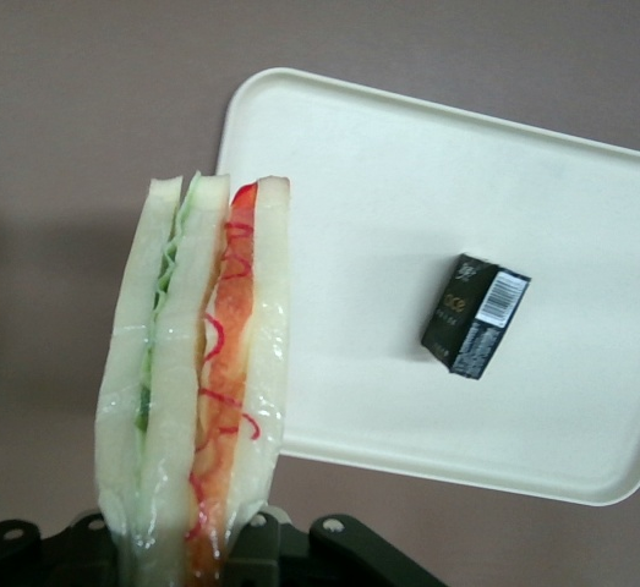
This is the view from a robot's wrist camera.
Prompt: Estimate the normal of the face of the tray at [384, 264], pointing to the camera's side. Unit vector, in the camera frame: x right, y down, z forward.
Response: (0.17, 0.22, -0.96)

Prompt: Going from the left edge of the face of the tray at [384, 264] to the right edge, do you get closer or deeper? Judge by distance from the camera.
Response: Deeper.

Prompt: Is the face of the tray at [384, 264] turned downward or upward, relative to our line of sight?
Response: Down.

